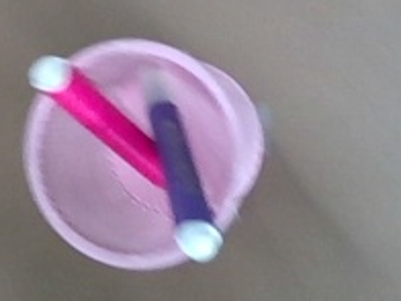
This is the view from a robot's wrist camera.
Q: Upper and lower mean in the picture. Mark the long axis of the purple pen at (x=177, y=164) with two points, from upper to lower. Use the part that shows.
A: (x=152, y=70) and (x=204, y=261)
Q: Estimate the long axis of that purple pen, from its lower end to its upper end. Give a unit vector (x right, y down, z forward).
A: [-0.18, -0.54, 0.82]
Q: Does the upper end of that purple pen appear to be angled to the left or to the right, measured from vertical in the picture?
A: Left
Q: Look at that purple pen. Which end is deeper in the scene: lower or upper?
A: Upper
